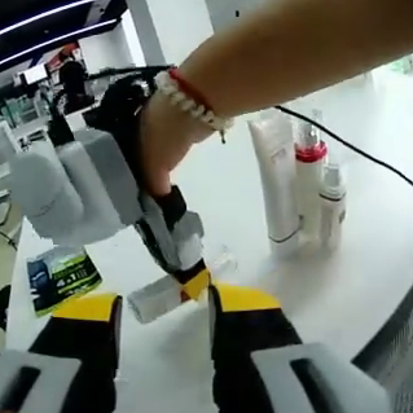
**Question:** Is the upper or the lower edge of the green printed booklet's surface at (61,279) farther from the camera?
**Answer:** Upper

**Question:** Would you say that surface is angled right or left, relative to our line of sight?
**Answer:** Left

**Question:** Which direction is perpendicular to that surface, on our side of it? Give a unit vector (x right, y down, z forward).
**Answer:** [-0.19, -0.80, -0.57]

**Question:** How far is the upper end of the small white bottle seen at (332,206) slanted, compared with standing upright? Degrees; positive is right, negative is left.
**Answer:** 1

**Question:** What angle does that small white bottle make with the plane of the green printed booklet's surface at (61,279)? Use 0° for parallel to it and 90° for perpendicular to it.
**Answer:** 88°

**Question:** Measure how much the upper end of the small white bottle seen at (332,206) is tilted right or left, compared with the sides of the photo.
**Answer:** Right by 4°

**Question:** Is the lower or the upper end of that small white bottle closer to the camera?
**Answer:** Upper

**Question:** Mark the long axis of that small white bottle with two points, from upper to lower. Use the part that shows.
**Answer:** (333,162) and (327,250)

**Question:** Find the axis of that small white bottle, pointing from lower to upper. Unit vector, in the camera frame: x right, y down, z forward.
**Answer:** [-0.19, -0.82, -0.54]

